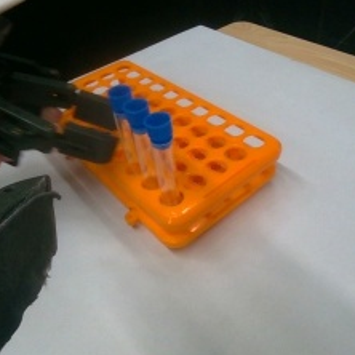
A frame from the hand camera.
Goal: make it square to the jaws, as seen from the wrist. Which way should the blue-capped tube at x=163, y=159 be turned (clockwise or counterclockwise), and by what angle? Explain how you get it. Ends: lower x=171, y=205; upper x=156, y=112
Axis, upper to lower (right, down, forward): x=0.08, y=0.67, z=0.74
Fingers: x=0.00, y=-0.32, z=0.95
Result: turn it clockwise by 6 degrees
